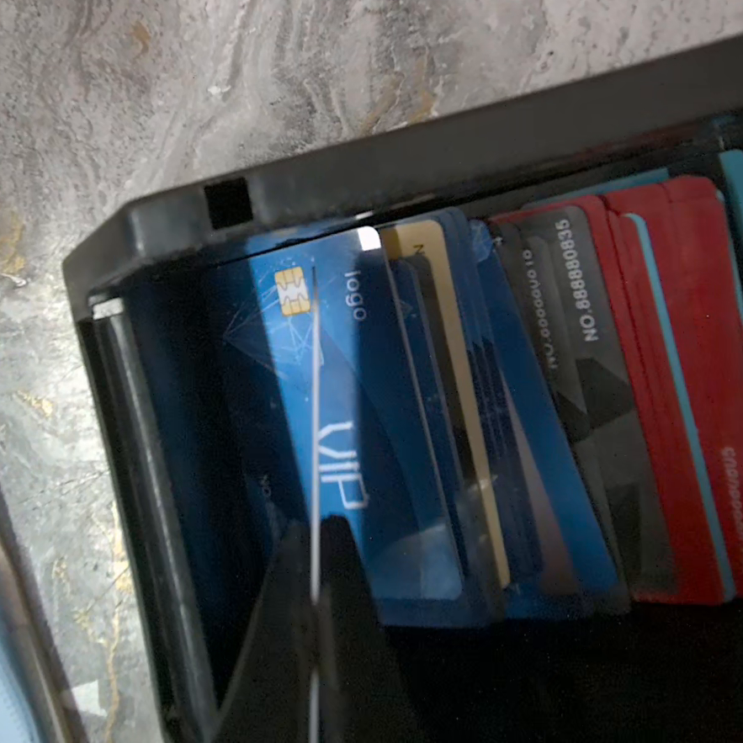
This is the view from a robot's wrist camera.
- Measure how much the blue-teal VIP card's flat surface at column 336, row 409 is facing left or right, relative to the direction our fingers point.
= 26° left.
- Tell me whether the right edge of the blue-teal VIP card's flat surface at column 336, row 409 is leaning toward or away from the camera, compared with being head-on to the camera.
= Toward.
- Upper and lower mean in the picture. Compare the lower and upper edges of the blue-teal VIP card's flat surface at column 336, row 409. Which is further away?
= Lower.
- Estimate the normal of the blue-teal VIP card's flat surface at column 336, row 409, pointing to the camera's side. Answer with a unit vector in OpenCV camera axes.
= (-0.30, 0.27, -0.91)
